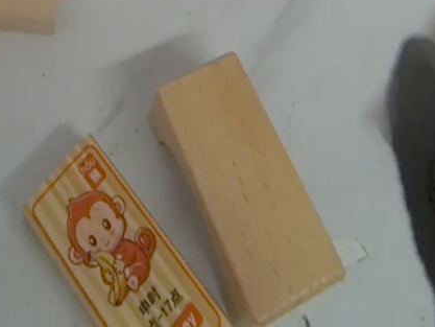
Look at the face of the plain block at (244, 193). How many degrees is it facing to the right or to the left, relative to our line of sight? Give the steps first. Normal (right, down, forward): (0.18, -0.22, -0.96)
Result: 12° to the right
